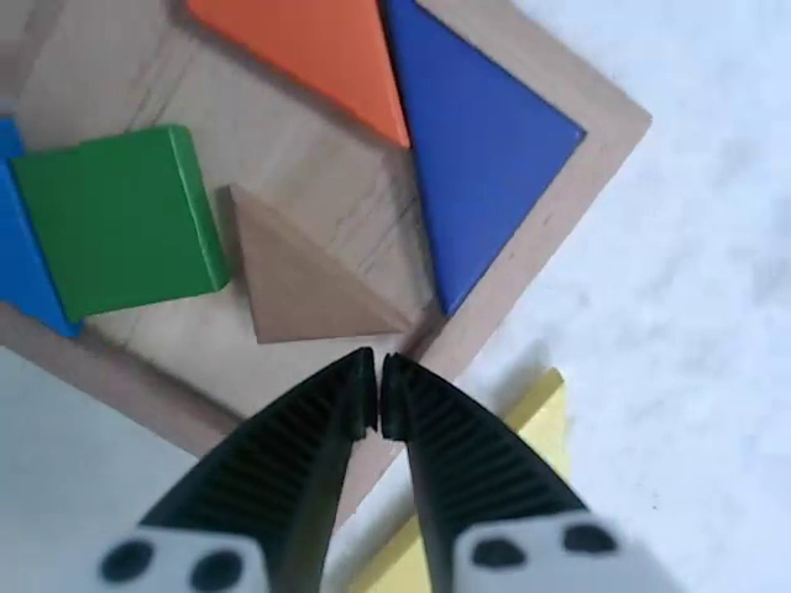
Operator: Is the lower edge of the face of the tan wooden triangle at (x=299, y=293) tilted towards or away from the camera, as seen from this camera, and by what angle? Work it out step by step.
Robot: Normal (right, down, forward): [-0.07, 0.25, -0.96]
Result: Away from the camera by 15 degrees
